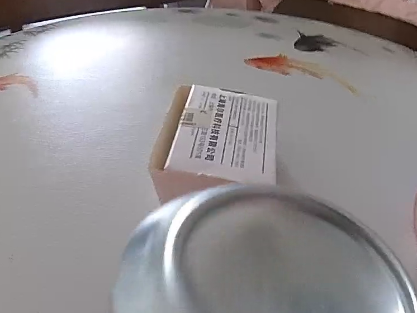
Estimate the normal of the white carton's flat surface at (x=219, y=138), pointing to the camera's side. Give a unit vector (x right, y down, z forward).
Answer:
(0.12, -0.71, -0.70)
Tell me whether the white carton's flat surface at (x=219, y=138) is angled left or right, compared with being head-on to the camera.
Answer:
Right.
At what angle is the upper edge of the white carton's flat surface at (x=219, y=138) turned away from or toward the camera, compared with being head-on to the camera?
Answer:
Away by 48 degrees.
